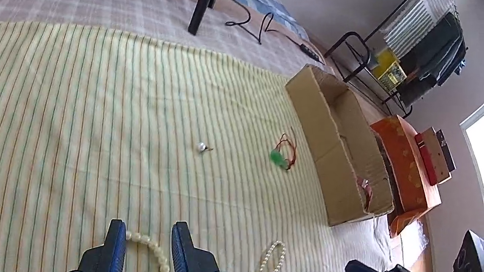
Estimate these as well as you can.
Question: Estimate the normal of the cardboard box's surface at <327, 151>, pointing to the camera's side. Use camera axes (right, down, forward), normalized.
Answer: x=-0.82, y=-0.06, z=-0.56

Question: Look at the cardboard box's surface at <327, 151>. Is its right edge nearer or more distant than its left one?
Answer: Nearer.

